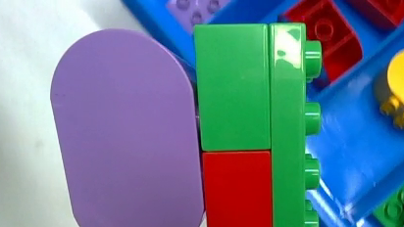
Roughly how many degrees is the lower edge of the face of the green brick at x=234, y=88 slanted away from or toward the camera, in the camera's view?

Toward by 4°

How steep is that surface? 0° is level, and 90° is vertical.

14°

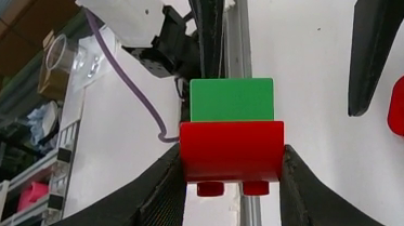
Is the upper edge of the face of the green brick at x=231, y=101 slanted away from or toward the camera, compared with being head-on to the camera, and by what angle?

Away by 11°

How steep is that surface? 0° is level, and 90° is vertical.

49°

